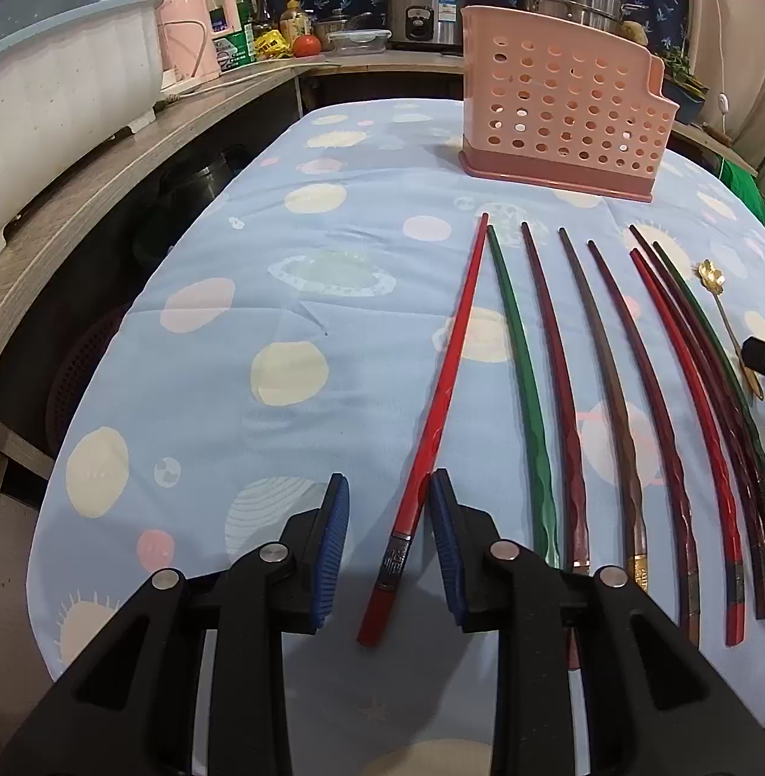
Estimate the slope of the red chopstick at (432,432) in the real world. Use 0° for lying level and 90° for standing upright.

0°

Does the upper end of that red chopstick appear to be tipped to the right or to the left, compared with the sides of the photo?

right

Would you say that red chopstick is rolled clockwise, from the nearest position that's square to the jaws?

yes

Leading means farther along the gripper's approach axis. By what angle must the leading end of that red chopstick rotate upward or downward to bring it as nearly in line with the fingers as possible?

turn it 44° down

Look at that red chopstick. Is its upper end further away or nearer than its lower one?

further away

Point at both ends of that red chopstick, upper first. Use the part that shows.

(485,213) and (364,645)

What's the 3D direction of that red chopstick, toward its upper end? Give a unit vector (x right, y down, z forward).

(0.30, -0.82, 0.49)

